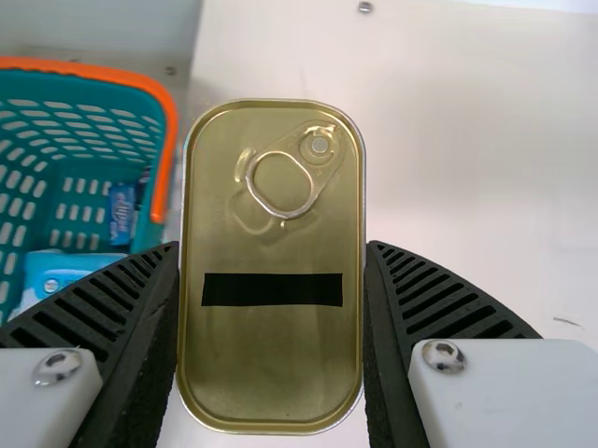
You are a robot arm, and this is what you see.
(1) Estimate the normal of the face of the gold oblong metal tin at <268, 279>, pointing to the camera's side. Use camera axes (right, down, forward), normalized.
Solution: (-0.01, -0.09, -1.00)
